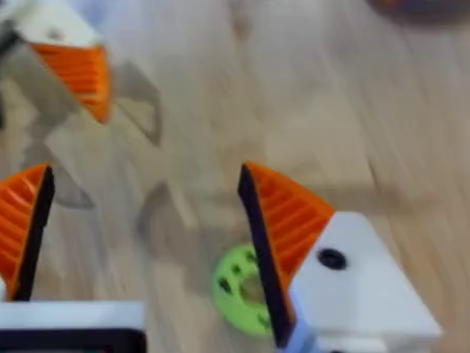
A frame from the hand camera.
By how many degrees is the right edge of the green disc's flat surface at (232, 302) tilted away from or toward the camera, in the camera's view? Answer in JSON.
{"direction": "toward", "degrees": 3}
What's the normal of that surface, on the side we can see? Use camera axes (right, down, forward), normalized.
x=-0.02, y=0.00, z=-1.00
